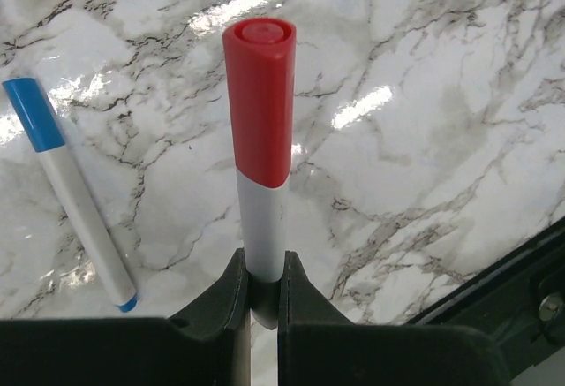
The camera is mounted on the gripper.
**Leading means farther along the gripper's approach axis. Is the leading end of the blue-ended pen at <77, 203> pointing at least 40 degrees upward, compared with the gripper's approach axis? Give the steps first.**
Ends: upper <14, 78>; lower <131, 309>
Axis, lower to upper (right, down, forward): x=-0.23, y=-0.92, z=-0.33
Fingers: x=0.00, y=-0.72, z=0.69
Result: yes

